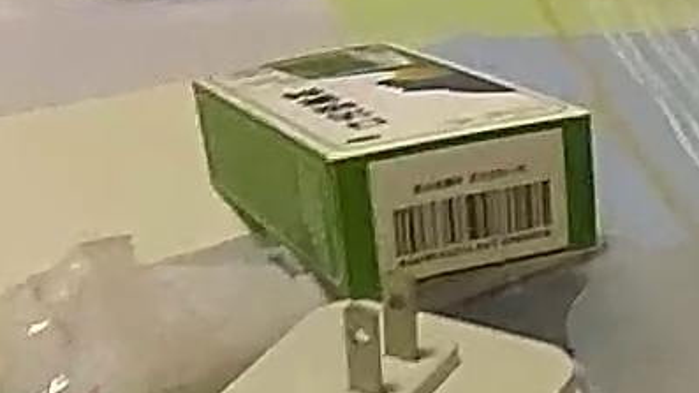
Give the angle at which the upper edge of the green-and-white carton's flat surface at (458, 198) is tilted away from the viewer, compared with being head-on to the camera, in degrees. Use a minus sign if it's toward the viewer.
-11
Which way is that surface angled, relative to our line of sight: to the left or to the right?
to the right
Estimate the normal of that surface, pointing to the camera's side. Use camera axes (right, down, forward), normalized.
[0.32, 0.16, -0.93]
